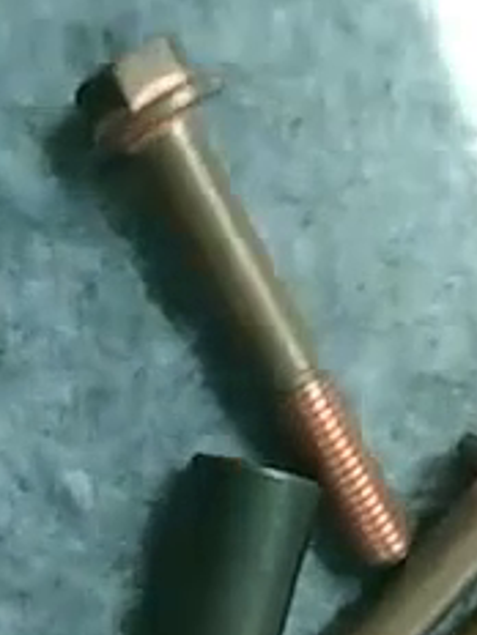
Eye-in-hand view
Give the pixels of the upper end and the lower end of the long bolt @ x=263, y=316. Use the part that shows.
x=122, y=55 and x=396, y=561

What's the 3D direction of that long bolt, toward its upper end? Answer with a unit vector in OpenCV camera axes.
(-0.49, -0.86, -0.11)

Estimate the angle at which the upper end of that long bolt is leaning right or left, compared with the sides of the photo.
28 deg left

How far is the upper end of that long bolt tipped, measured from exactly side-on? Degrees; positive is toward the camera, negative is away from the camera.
7

